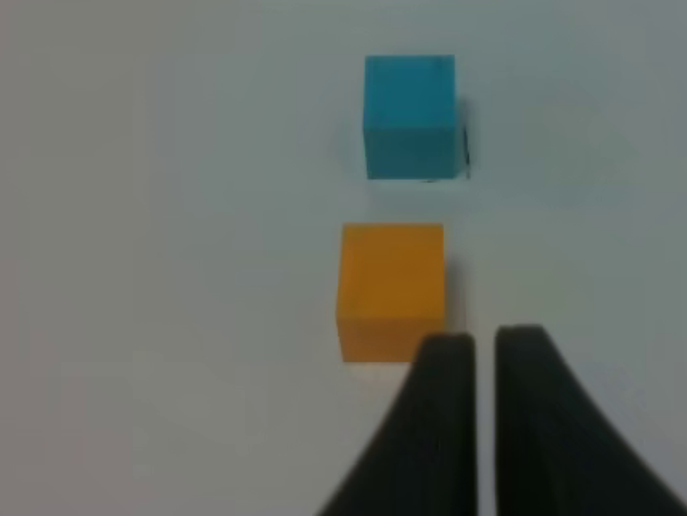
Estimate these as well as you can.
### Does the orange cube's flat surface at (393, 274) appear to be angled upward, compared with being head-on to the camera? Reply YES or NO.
YES

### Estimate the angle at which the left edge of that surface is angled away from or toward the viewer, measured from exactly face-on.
6° away

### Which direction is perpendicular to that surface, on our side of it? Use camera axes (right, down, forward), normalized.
[-0.13, -0.48, -0.87]

